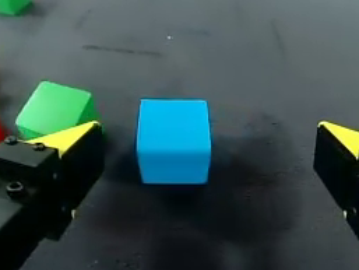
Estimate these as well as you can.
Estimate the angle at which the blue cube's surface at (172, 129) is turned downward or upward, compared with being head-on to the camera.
Up by 37°
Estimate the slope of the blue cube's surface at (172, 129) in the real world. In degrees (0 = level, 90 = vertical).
2°
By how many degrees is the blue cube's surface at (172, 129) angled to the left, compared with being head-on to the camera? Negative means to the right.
3
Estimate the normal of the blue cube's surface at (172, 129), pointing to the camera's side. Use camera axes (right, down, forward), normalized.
x=-0.02, y=-0.59, z=-0.81
